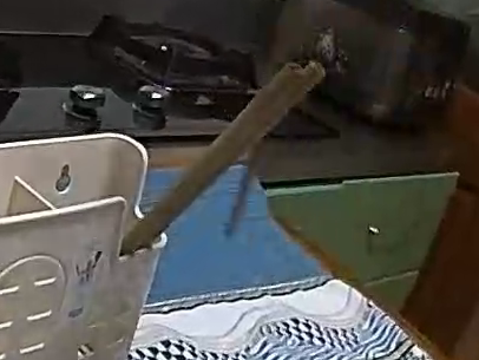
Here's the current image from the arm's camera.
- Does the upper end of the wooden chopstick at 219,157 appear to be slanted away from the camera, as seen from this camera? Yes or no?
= no
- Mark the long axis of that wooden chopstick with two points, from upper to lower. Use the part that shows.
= 314,60 and 122,253
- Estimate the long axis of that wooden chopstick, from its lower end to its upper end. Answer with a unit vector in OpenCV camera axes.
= x=0.60, y=-0.55, z=-0.57
